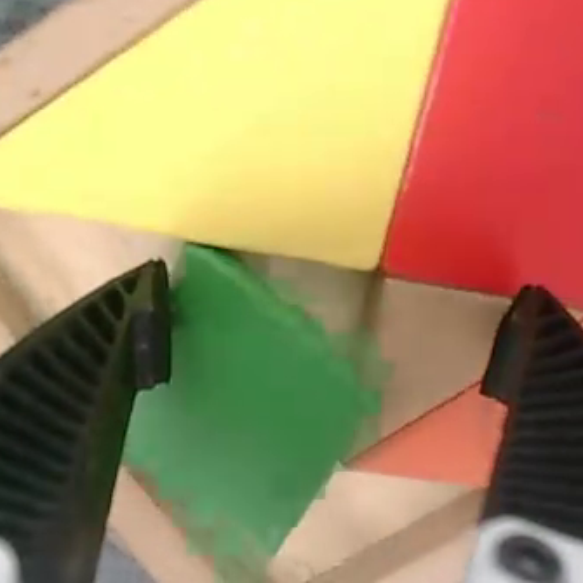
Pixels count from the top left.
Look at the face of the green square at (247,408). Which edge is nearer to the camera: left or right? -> right
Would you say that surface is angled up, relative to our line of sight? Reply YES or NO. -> NO
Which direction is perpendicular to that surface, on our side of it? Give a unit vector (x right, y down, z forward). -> [-0.10, 0.43, -0.90]
